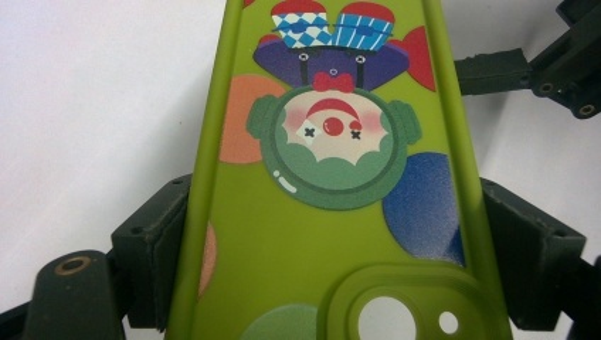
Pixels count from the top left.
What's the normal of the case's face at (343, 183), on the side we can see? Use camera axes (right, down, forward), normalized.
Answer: x=-0.01, y=-0.36, z=-0.93
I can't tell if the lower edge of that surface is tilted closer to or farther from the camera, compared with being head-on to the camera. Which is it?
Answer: Closer to the camera.
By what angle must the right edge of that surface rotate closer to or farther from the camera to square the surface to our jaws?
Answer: Turn it 1 degree farther from the camera.
